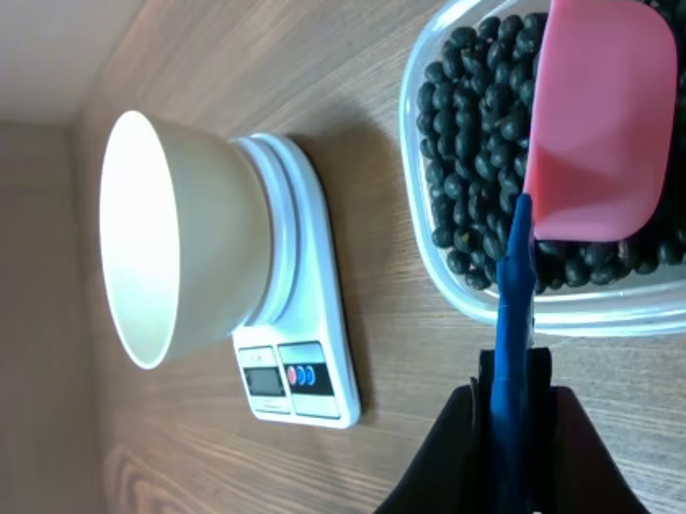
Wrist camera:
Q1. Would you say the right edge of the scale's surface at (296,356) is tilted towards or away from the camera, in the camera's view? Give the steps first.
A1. Normal (right, down, forward): x=-0.83, y=0.16, z=-0.53
Result: towards the camera

